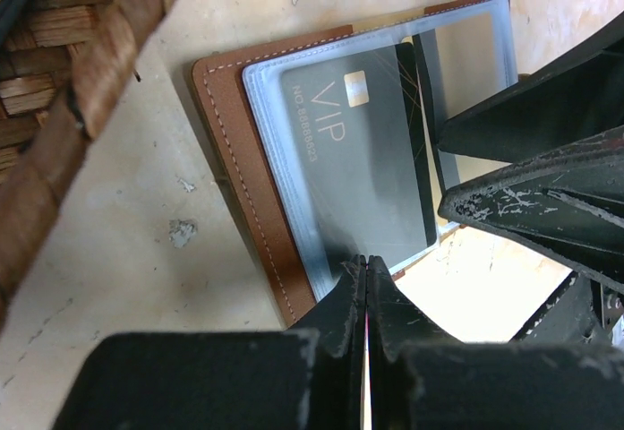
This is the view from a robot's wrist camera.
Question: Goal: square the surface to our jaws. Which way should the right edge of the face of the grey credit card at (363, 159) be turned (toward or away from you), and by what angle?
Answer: turn it 37 degrees toward me

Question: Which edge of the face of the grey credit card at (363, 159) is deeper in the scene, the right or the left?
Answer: right

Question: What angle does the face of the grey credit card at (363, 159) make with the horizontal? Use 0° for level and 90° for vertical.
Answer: 2 degrees

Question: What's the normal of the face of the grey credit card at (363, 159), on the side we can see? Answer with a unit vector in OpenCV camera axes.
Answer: (0.48, 0.19, -0.86)

